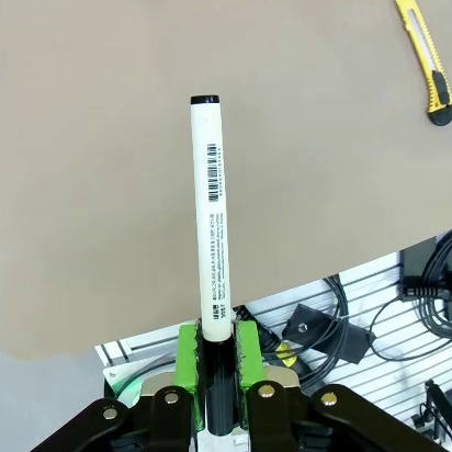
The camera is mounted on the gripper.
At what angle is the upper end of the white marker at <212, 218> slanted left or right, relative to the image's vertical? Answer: 2° left
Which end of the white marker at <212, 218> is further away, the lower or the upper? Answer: the lower end
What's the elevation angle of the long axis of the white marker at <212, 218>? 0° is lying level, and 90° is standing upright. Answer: 1°
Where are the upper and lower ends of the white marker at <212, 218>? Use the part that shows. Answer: <207, 95> and <215, 341>
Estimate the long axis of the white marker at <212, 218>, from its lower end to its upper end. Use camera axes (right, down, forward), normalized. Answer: (-0.02, -0.96, -0.27)
